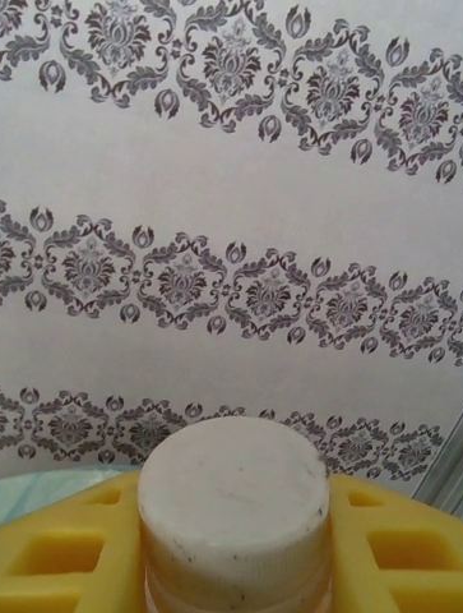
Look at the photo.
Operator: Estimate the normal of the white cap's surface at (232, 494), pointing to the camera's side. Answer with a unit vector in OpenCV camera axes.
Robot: [-0.02, -0.88, -0.47]
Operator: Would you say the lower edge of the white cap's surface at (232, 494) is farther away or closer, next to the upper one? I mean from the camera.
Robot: Closer.
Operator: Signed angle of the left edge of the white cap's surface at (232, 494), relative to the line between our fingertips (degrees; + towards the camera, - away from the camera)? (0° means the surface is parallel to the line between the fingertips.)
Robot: -1
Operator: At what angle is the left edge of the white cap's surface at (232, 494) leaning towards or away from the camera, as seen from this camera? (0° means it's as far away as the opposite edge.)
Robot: 2° away.
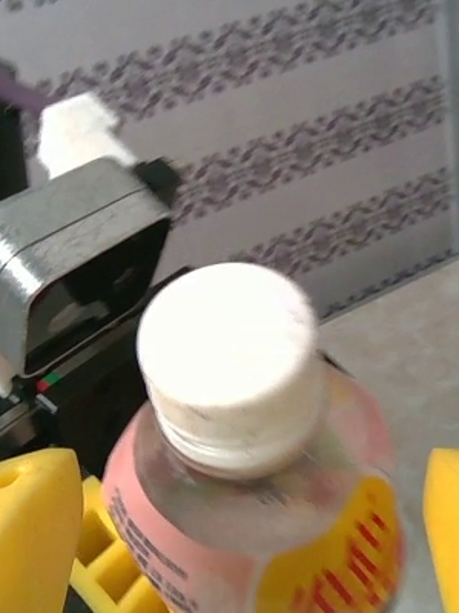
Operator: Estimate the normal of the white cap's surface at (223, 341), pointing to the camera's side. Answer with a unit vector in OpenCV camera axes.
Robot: [-0.09, -0.53, -0.84]
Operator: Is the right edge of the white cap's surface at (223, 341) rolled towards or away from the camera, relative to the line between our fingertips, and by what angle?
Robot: 4° towards.
